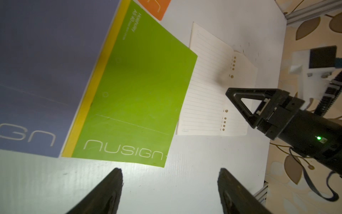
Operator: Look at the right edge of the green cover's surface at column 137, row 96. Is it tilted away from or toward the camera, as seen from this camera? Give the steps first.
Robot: Normal (right, down, forward): (0.55, 0.11, -0.83)
Result: Away
